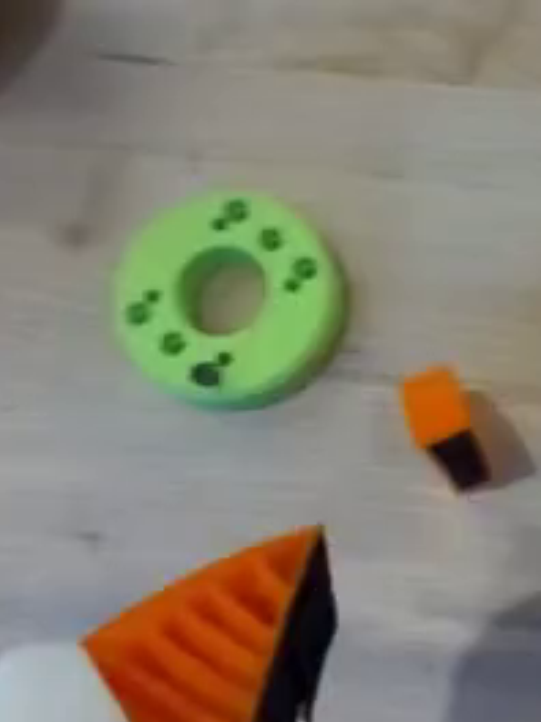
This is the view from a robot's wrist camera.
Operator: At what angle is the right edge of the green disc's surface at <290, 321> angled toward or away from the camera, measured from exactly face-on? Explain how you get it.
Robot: Normal (right, down, forward): [-0.30, -0.28, -0.91]
Result: Toward by 17 deg
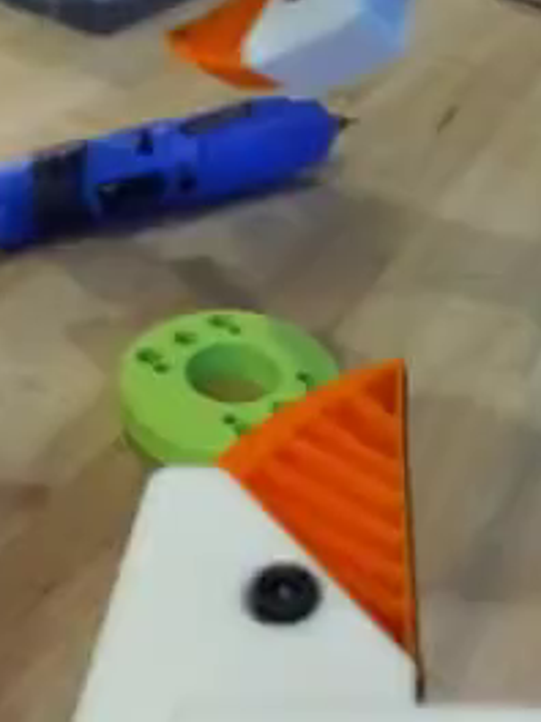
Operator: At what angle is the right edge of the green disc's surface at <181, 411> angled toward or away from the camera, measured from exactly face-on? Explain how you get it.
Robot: Normal (right, down, forward): [0.06, -0.77, -0.63]
Result: 0 deg
